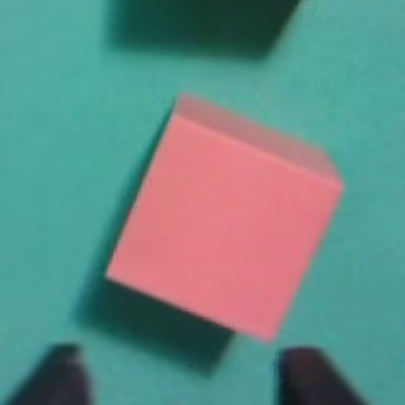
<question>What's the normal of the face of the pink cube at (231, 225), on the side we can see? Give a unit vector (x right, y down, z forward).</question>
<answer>[-0.02, 0.25, -0.97]</answer>
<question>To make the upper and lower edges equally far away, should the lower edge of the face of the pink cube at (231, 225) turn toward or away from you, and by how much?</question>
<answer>Turn it toward me by 16 degrees.</answer>
